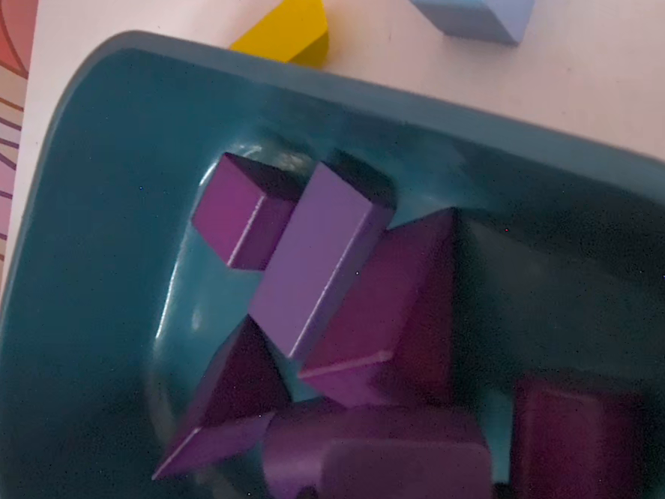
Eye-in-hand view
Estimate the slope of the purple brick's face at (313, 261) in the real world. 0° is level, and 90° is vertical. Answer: 1°
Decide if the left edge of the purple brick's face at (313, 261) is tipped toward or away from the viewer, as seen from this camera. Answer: Away
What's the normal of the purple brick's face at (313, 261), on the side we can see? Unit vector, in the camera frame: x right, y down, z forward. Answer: [-0.63, -0.08, -0.77]
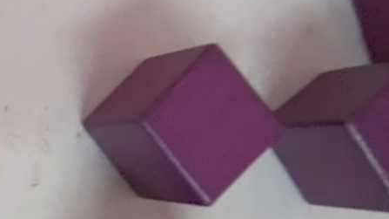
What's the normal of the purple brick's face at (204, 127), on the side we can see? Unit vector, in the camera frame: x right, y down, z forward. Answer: [0.58, -0.02, -0.82]
